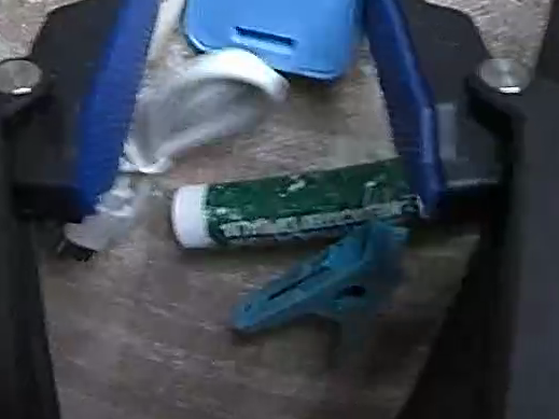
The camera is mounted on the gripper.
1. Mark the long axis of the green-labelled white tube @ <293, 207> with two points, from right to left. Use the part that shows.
<413, 179> and <172, 226>
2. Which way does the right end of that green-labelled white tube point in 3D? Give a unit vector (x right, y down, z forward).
(0.96, -0.19, -0.21)
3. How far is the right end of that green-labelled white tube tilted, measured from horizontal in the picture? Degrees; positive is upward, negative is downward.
11
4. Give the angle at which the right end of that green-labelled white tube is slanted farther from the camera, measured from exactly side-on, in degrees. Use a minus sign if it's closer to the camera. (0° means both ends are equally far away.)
-11
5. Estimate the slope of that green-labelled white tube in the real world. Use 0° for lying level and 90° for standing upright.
3 degrees.
